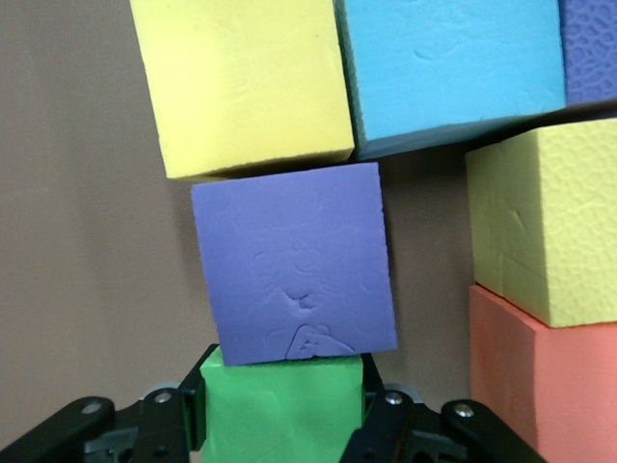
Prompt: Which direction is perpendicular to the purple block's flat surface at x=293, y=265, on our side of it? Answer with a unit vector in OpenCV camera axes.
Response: (-0.05, 0.08, -1.00)

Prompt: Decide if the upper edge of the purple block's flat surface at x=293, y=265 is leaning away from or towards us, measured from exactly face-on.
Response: towards

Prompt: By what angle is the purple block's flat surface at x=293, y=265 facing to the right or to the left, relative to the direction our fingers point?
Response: left by 2°

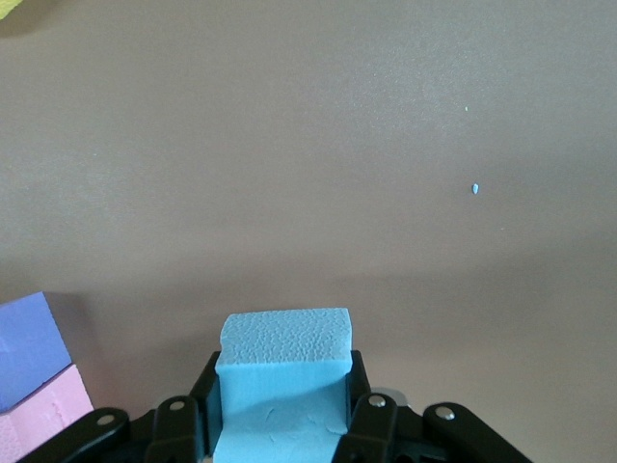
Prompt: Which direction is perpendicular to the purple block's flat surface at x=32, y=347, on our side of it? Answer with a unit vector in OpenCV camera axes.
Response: (0.96, -0.28, -0.05)

